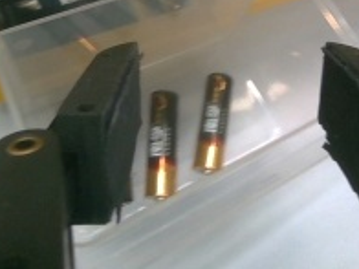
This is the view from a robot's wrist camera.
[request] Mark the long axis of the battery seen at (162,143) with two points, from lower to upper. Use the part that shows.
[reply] (160,198) and (164,90)
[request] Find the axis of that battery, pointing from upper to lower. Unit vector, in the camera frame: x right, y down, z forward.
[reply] [-0.01, 0.95, -0.30]
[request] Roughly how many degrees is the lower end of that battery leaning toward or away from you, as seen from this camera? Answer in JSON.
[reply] {"direction": "toward", "degrees": 16}
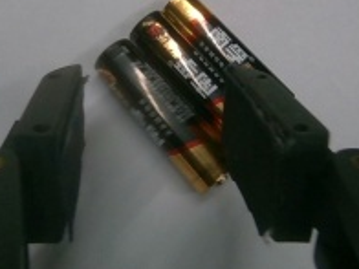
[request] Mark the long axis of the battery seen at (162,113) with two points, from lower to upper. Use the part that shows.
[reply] (220,183) and (107,48)
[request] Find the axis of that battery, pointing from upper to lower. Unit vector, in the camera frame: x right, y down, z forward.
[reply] [0.64, 0.77, 0.00]
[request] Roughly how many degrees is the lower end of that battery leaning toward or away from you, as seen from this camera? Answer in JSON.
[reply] {"direction": "toward", "degrees": 4}
